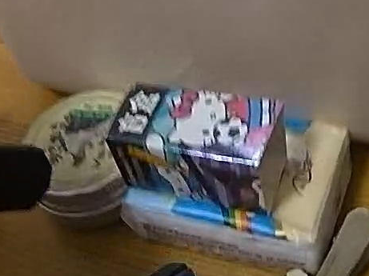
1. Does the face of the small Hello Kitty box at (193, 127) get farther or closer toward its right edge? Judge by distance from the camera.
Closer
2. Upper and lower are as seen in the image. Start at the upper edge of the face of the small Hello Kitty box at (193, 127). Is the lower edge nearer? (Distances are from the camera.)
Yes
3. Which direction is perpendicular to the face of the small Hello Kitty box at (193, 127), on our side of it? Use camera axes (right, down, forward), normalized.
x=-0.23, y=-0.62, z=-0.75
